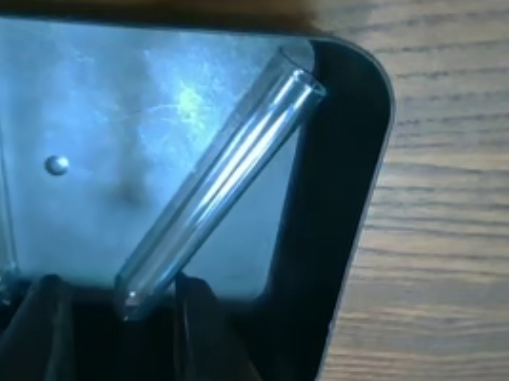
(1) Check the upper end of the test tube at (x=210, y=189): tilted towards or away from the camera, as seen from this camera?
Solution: towards
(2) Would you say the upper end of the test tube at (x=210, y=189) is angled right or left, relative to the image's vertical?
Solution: right
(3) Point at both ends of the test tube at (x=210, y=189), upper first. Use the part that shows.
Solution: (x=303, y=65) and (x=118, y=313)
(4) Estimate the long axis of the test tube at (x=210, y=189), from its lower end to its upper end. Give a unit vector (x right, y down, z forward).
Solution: [0.58, -0.75, -0.32]
